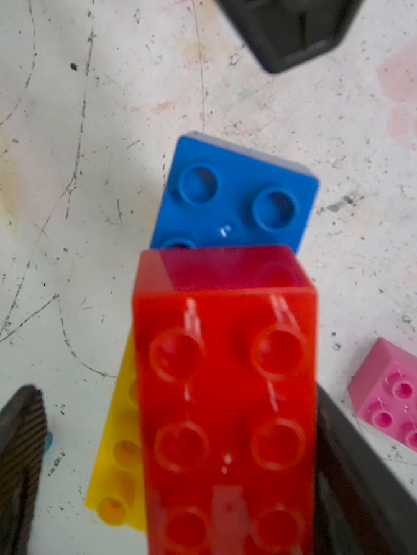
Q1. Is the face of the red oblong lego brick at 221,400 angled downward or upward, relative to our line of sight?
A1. Down.

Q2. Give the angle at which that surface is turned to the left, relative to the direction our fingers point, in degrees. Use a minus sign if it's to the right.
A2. 3

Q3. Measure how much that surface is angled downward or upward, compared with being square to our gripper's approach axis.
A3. 21° up.

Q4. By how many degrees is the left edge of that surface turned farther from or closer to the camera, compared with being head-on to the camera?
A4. 3° closer.

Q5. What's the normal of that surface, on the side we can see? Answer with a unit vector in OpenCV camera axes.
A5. [0.03, 0.32, -0.95]

